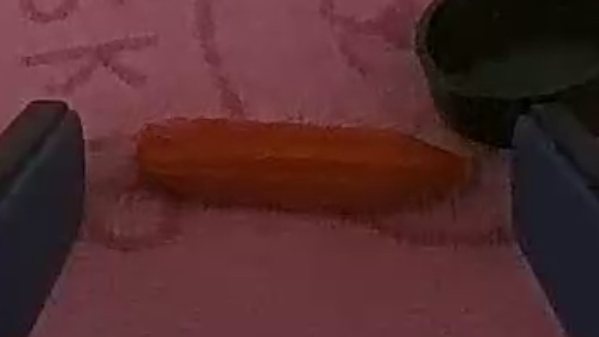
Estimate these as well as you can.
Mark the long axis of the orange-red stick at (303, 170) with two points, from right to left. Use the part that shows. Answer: (475, 178) and (131, 158)
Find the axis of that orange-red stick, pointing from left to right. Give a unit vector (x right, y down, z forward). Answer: (1.00, 0.06, 0.01)
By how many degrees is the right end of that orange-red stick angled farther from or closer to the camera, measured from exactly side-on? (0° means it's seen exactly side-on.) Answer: Farther by 1°
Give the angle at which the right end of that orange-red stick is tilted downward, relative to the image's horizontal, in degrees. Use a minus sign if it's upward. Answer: 3
